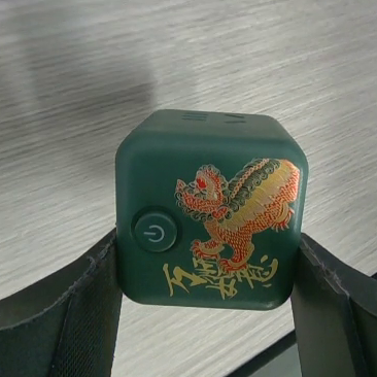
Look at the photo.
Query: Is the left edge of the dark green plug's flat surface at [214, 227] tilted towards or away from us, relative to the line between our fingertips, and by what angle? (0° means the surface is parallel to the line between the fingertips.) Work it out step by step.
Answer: Normal (right, down, forward): x=-0.04, y=0.27, z=-0.96
Line between the fingertips: x=1.00, y=0.00, z=-0.07
Result: towards by 1 deg
